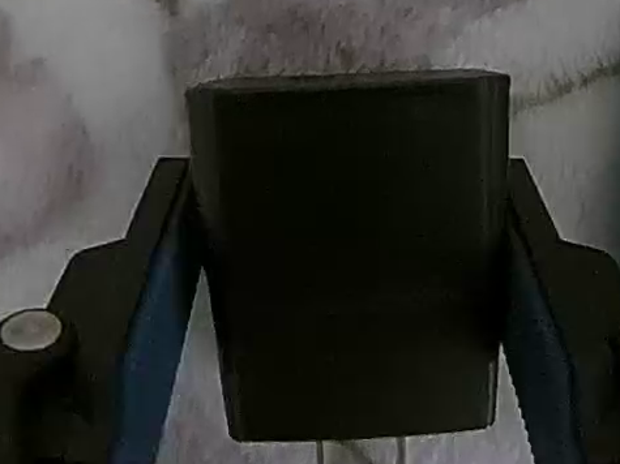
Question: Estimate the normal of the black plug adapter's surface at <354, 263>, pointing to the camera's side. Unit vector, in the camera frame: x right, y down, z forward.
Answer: x=-0.05, y=0.36, z=-0.93

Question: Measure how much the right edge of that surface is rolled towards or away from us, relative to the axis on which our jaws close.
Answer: 2 degrees towards us

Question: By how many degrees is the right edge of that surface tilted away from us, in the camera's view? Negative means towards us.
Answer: 0

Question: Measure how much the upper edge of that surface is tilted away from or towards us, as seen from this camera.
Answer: 23 degrees towards us

